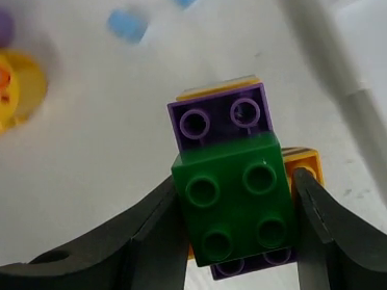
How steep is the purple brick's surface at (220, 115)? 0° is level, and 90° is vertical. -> 14°
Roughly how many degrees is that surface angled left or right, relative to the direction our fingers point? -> Right by 9°
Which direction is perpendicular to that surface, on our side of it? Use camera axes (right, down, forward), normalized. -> (-0.04, 0.19, -0.98)
